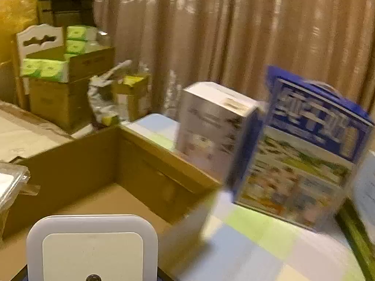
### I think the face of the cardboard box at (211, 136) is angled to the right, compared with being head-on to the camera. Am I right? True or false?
False.

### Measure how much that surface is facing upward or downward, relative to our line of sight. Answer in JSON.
{"direction": "down", "degrees": 18}

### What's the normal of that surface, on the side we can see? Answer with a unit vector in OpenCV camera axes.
[-0.51, 0.30, -0.80]

